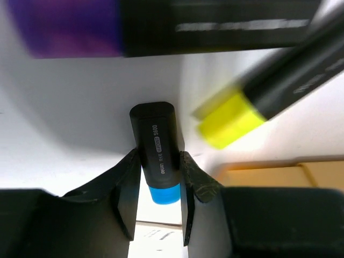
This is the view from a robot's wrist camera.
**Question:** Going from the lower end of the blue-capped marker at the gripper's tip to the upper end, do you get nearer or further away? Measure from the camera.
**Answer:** nearer

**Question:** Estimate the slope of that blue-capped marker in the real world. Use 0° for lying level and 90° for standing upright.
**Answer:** 10°

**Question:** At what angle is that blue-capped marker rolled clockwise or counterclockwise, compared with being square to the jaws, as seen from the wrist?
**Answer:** 3° counterclockwise

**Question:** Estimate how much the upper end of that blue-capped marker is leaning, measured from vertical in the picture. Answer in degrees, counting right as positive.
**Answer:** -7

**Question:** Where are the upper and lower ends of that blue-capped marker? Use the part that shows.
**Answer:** [152, 102] and [166, 204]

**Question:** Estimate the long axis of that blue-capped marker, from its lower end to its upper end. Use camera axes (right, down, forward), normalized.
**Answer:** [-0.05, -0.77, -0.63]

